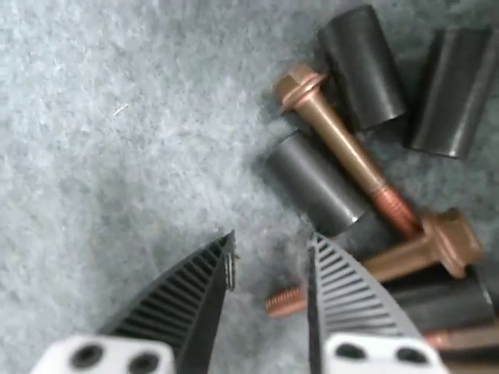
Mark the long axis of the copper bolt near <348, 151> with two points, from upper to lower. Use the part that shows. <286, 72> and <414, 235>
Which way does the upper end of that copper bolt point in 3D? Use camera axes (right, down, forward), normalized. [-0.63, -0.78, -0.04]
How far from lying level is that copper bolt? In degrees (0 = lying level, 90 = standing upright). 4 degrees.
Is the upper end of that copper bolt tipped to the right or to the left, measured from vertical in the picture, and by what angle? 38 degrees left.
